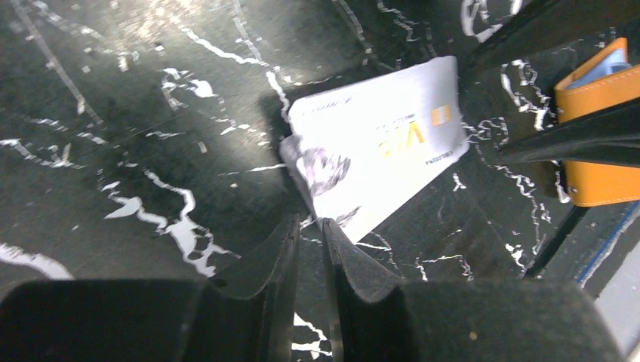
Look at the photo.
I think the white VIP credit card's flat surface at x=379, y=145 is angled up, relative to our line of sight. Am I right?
No
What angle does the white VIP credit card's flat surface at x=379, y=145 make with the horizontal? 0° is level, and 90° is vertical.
2°
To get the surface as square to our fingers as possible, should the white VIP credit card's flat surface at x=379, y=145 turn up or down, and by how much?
Turn it 34° down
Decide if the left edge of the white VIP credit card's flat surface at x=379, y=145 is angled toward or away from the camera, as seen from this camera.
Toward the camera
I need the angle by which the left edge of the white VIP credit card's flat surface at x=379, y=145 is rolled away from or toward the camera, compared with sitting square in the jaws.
25° toward the camera
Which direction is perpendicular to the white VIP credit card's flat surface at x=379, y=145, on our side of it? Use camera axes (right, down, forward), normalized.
x=0.44, y=0.25, z=-0.87
